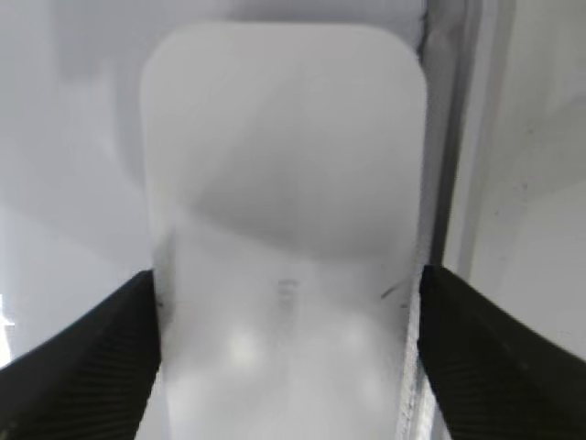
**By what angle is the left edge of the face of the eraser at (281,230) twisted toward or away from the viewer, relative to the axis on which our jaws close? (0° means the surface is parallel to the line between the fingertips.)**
Away from the viewer by 2 degrees.

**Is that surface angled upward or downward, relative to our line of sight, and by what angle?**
Downward by 20 degrees.

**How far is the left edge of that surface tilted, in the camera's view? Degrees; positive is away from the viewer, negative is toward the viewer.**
2

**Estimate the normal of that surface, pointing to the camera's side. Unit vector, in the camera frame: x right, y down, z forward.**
(-0.01, 0.31, -0.95)

